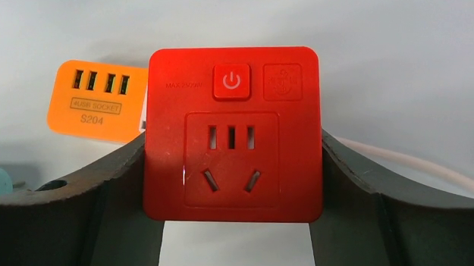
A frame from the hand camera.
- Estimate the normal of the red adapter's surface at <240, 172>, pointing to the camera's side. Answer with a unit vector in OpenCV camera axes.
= x=-0.03, y=-0.09, z=-1.00
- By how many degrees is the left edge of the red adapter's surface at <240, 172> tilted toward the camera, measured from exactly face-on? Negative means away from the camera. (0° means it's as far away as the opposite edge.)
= -1
